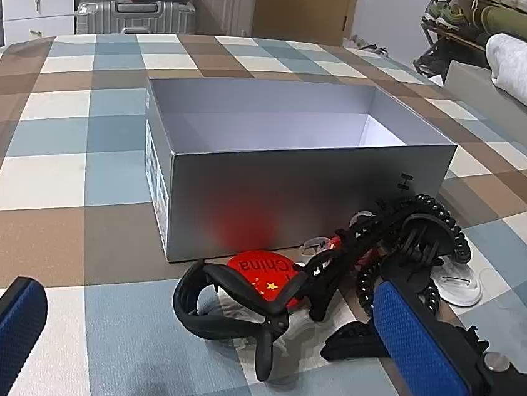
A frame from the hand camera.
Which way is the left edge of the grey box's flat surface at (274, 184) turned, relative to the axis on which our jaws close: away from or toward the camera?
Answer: Toward the camera
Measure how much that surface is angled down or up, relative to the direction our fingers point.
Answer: Down by 19°
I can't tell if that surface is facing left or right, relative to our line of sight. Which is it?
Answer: Right
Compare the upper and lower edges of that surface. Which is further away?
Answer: The lower edge
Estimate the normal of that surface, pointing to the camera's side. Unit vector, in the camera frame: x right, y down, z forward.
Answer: x=0.35, y=0.60, z=-0.72
